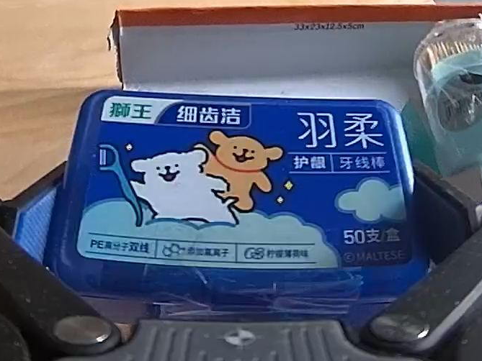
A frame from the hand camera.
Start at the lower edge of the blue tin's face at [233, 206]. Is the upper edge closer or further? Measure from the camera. further
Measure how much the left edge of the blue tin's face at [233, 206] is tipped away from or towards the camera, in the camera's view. 3° towards
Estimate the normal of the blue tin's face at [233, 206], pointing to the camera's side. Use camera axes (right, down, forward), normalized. (0.05, -0.49, -0.87)
